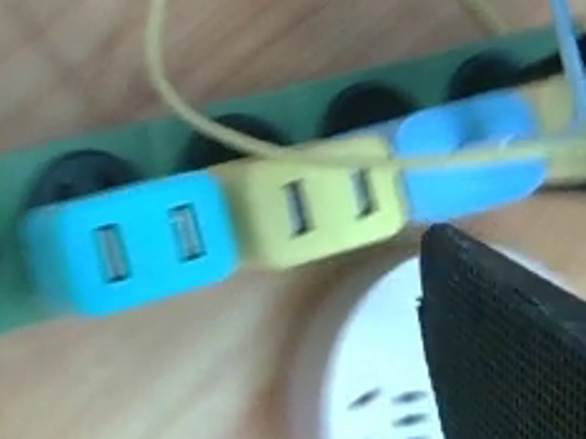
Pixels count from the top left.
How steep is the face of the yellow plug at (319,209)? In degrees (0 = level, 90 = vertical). 4°
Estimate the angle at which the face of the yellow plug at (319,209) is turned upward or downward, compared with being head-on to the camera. 3° upward
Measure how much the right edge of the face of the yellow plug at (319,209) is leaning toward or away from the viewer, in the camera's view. 28° away from the viewer
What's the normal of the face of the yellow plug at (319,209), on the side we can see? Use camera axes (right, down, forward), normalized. [0.44, -0.03, -0.90]
